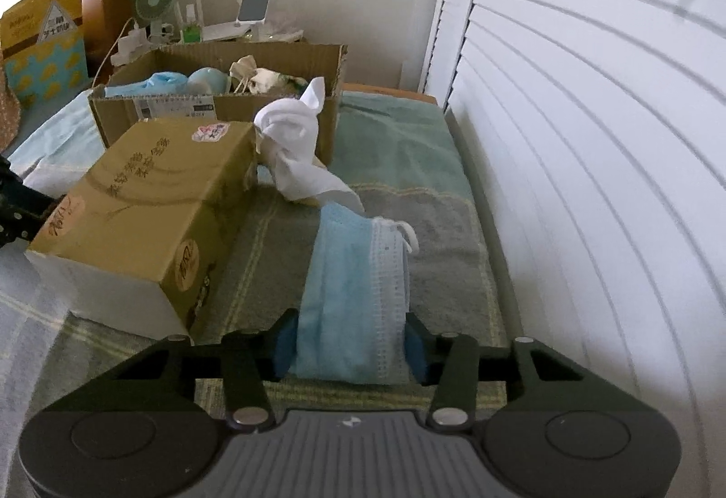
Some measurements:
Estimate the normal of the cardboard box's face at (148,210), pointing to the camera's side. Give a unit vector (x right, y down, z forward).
x=0.15, y=-0.65, z=-0.75
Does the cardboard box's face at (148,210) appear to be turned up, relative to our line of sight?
yes
